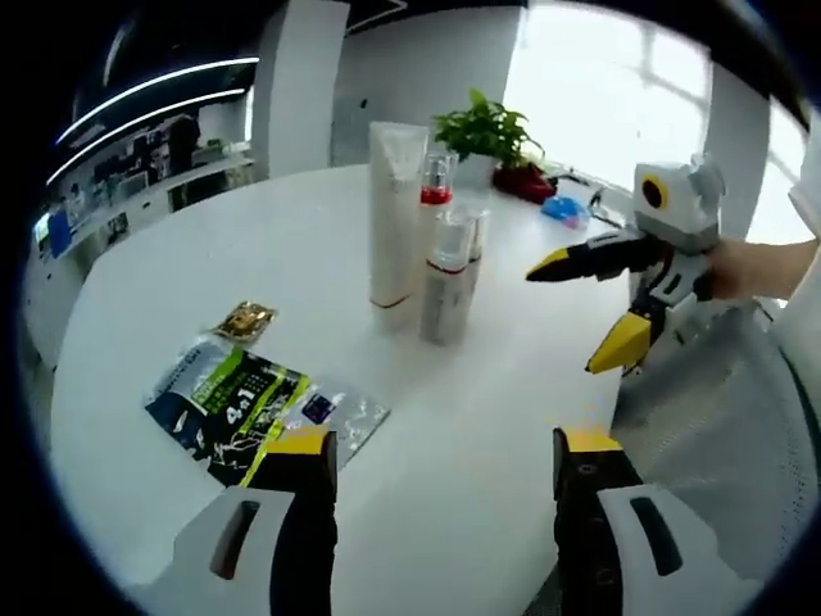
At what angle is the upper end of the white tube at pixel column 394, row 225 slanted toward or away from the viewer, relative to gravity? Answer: Away from the viewer by 1°.
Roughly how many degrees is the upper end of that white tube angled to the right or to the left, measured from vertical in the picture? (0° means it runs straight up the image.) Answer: To the right by 3°.
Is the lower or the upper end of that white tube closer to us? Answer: The upper end.
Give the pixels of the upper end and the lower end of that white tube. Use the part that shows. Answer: column 401, row 122 and column 391, row 330
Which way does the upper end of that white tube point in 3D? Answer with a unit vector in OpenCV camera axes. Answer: x=0.05, y=-0.80, z=-0.60
